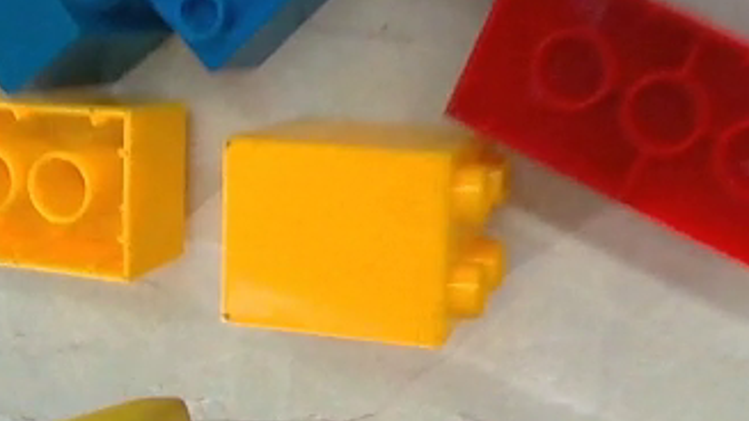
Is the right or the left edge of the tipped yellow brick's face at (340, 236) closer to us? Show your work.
Normal (right, down, forward): (-0.32, 0.21, -0.93)
Result: Right
